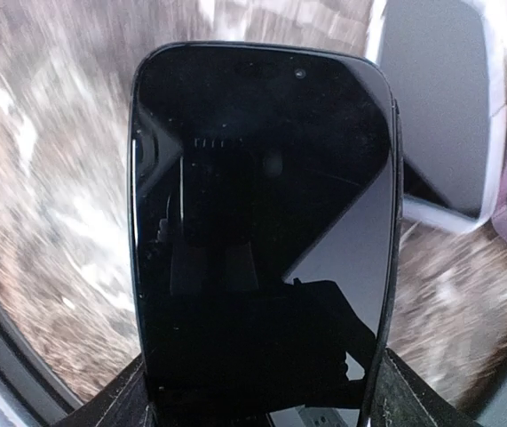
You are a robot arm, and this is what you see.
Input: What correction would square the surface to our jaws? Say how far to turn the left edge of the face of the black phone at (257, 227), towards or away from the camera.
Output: Turn it away from the camera by 4°.
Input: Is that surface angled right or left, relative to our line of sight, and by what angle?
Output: Right by 3°.
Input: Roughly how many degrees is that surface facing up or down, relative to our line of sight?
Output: Down by 7°.
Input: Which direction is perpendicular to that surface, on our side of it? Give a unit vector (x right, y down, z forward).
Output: [0.03, 0.08, -1.00]
